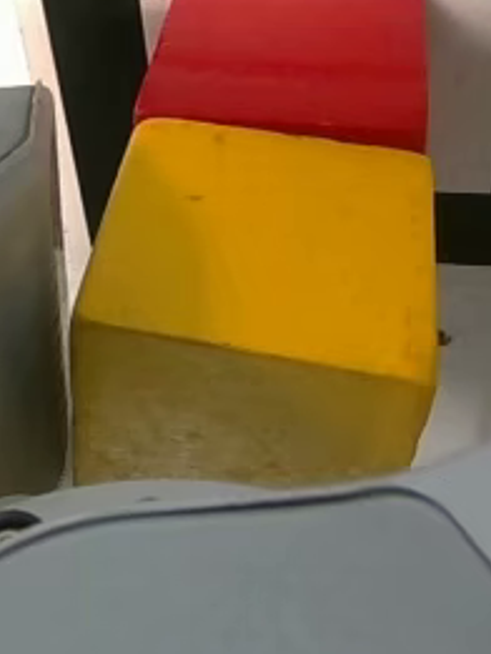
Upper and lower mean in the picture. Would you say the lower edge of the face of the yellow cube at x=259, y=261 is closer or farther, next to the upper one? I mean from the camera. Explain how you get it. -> Normal (right, down, forward): [0.05, -0.63, -0.77]
Result: closer
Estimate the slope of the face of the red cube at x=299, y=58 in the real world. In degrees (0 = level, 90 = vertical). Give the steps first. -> Normal (right, down, forward): [0.04, -0.67, -0.74]
Up: [-0.12, 0.73, -0.68]
Result: 90 degrees
